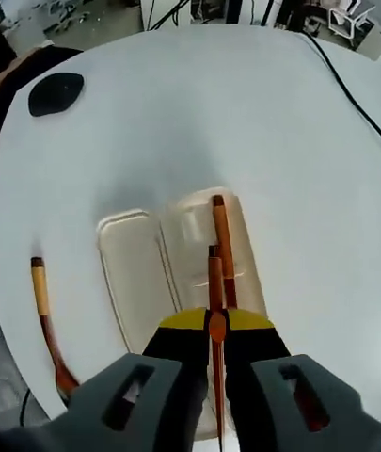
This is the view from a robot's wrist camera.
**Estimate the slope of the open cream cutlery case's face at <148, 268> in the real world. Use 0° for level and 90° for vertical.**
2 degrees

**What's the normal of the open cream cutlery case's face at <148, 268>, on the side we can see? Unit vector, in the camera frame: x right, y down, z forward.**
x=-0.05, y=-0.15, z=-0.99

